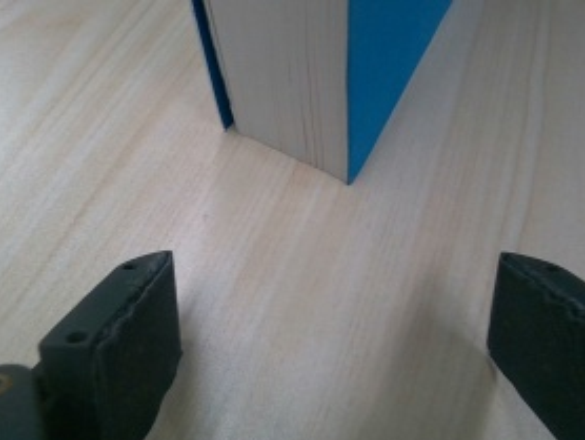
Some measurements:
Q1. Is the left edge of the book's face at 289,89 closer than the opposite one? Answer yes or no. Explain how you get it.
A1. Normal (right, down, forward): (-0.50, 0.71, -0.50)
Result: no

